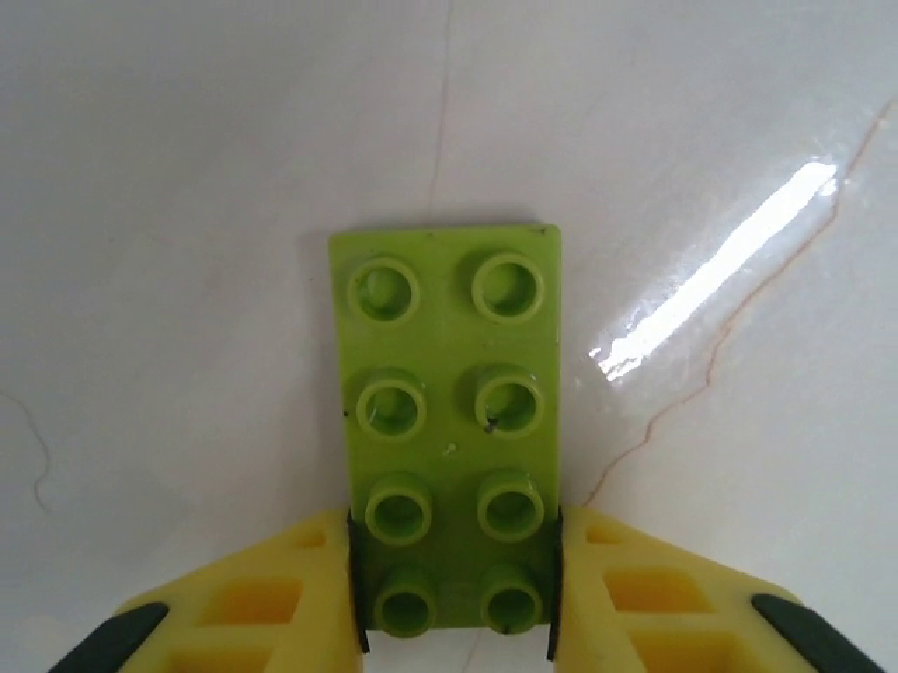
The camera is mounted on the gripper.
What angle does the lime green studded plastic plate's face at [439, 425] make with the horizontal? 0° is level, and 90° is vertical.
2°
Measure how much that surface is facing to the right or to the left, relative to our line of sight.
0°
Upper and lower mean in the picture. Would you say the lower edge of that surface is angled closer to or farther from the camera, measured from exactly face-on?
farther
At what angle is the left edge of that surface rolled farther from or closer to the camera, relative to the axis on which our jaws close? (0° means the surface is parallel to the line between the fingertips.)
closer by 1°
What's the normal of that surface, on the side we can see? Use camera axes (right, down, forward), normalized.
(0.01, 0.19, -0.98)
